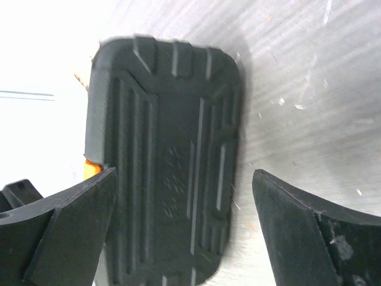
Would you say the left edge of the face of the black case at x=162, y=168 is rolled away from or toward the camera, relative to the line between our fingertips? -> Toward
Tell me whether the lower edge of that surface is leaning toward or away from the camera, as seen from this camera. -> Away
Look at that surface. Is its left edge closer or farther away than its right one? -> Closer
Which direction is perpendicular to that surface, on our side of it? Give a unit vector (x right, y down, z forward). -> x=0.48, y=0.13, z=-0.87
